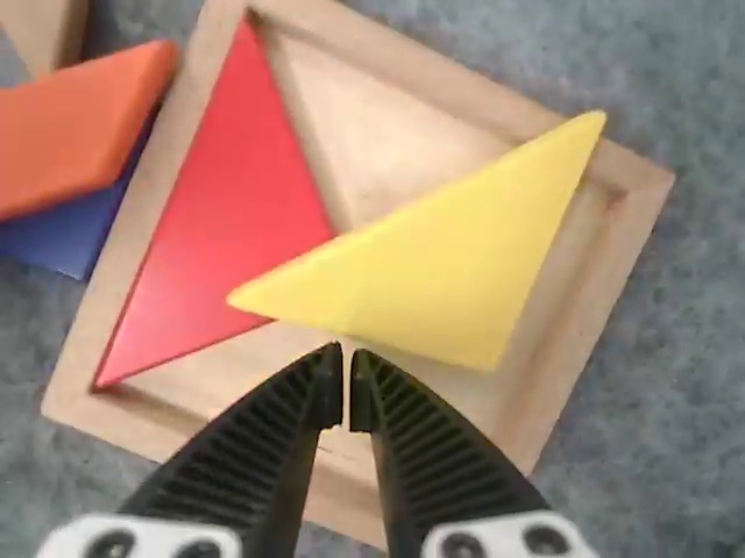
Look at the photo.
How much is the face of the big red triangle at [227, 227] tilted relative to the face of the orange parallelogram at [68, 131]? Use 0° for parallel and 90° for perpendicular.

6°

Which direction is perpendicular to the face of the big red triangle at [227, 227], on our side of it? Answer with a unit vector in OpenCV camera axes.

[0.05, 0.13, -0.99]

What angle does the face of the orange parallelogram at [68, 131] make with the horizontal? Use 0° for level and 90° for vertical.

5°

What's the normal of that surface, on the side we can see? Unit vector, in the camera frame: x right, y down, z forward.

[0.10, 0.03, -0.99]

